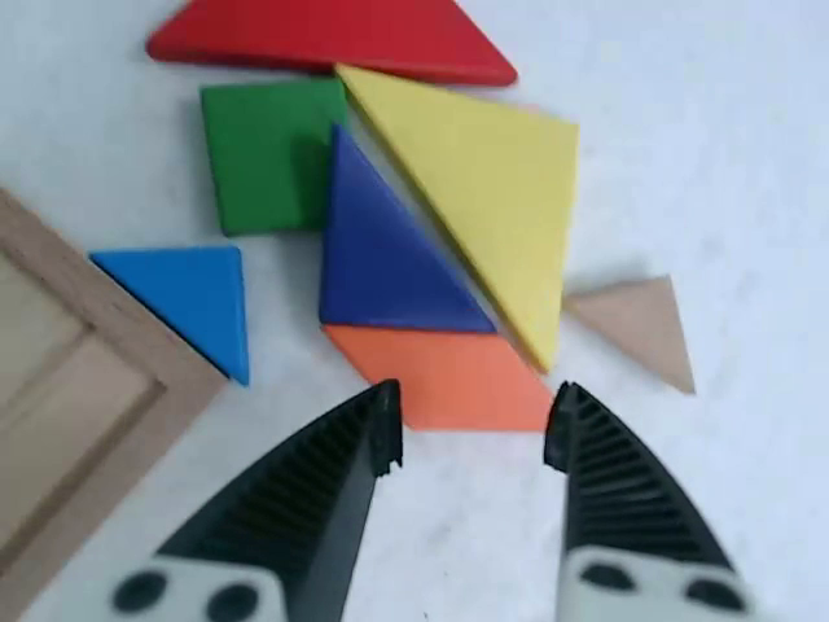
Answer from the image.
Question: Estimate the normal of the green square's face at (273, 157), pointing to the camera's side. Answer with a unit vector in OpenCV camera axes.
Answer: [0.20, -0.01, -0.98]

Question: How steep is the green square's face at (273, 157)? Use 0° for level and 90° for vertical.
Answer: 1°

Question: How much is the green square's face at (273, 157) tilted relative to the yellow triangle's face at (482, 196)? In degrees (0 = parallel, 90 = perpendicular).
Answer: 1°

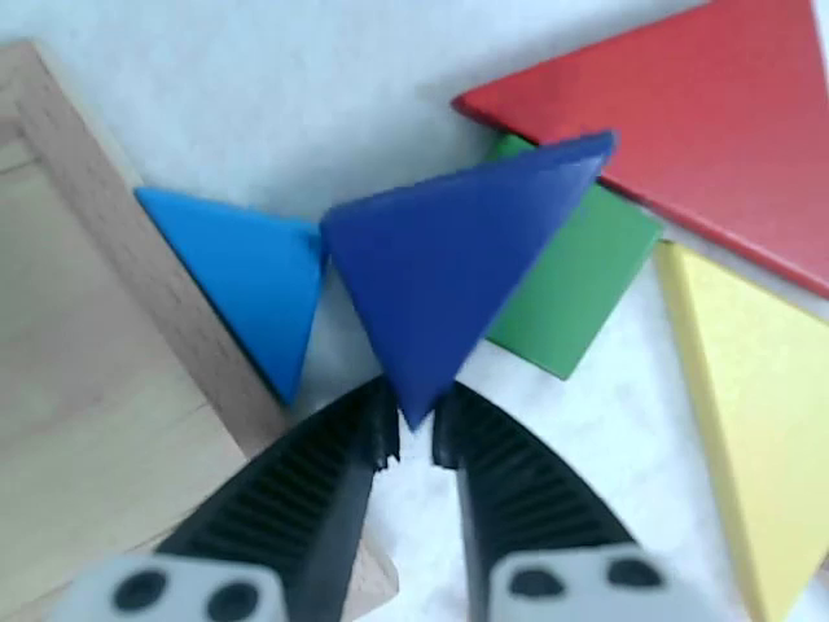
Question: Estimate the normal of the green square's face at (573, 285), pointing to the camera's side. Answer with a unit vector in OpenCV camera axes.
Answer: [0.05, 0.18, -0.98]

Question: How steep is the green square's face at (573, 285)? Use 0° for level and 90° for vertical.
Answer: 4°

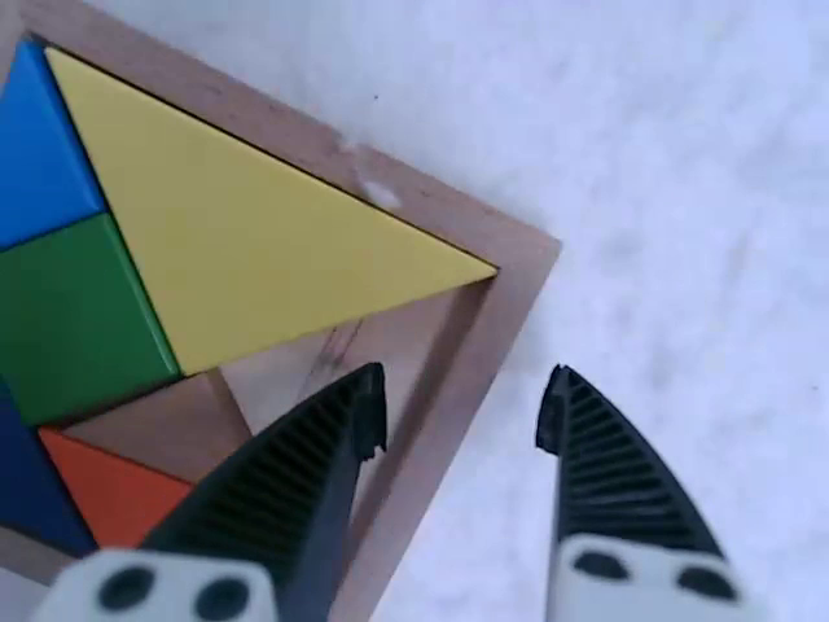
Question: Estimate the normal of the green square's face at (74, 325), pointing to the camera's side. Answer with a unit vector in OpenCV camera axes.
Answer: [-0.05, 0.16, -0.99]

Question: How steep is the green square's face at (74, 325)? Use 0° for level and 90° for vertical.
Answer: 1°

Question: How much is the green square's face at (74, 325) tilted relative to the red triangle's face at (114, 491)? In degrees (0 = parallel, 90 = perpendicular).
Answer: 3°

